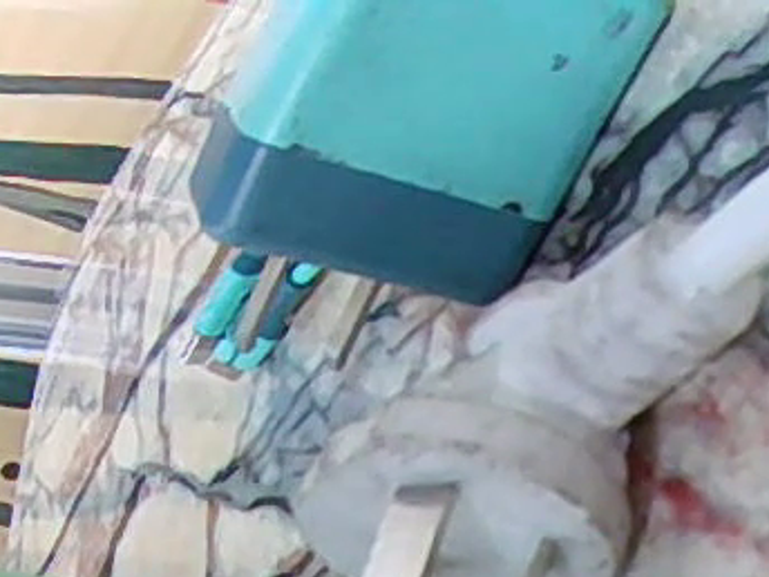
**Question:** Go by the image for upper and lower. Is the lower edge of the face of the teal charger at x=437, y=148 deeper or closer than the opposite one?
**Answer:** Deeper

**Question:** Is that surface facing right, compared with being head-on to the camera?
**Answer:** Yep

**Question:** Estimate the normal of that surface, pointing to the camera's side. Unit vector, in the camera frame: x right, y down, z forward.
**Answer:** (0.24, 0.37, -0.90)

